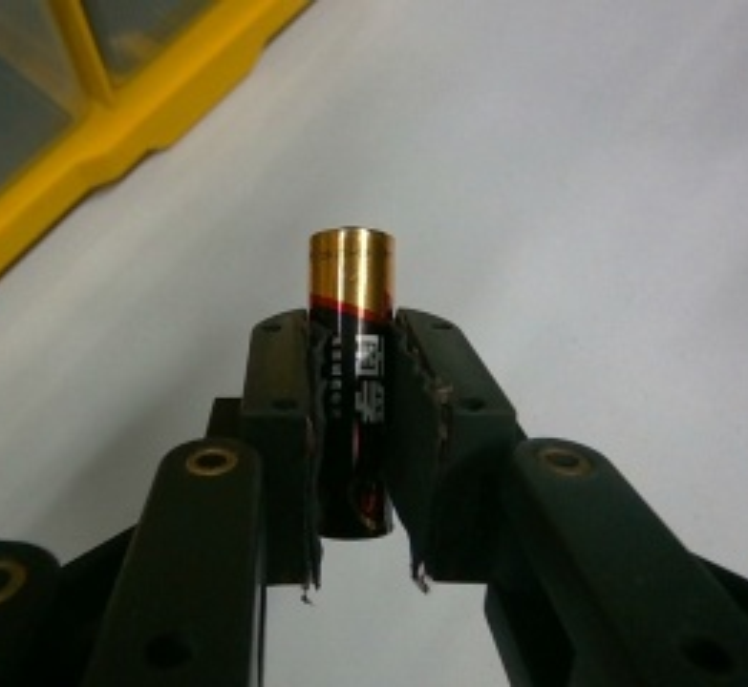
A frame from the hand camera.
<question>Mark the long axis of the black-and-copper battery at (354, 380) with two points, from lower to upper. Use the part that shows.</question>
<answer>(354, 537) and (353, 227)</answer>
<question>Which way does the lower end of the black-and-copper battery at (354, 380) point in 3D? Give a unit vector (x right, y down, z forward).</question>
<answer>(0.00, 1.00, 0.03)</answer>
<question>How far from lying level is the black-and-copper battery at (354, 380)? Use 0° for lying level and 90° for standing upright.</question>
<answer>22 degrees</answer>
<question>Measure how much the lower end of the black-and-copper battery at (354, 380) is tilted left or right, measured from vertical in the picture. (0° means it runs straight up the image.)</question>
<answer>0 degrees</answer>
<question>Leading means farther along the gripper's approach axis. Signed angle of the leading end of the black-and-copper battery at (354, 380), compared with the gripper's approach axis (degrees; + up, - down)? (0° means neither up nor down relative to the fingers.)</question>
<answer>73</answer>
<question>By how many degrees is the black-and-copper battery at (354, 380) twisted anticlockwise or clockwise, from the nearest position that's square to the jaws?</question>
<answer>Anticlockwise by 1 degree</answer>
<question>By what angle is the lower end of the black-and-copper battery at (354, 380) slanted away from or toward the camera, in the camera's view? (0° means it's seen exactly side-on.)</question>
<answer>Away by 6 degrees</answer>
